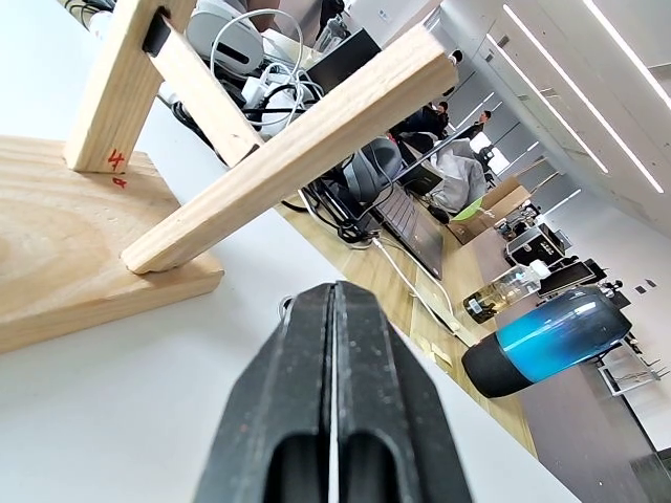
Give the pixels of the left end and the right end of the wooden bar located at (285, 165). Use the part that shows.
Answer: (134, 272) and (447, 50)
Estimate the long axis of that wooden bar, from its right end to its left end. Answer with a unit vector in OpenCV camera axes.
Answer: x=-0.82, y=0.42, z=0.40
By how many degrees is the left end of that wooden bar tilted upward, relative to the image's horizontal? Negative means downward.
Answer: -35
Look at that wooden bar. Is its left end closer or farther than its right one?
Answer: farther
